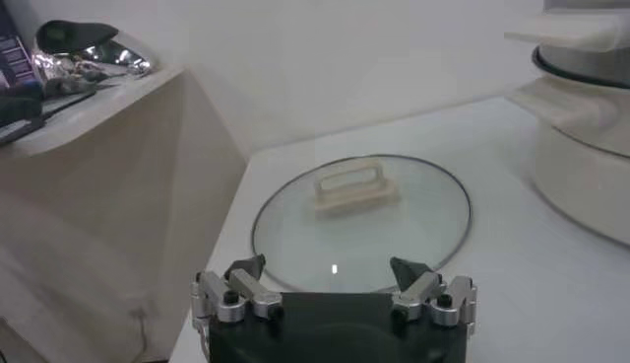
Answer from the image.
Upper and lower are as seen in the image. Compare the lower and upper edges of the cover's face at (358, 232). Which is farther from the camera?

the upper edge

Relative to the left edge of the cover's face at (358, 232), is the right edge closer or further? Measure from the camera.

closer

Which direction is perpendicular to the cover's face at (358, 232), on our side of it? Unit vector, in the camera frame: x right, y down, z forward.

[-0.24, -0.81, -0.53]

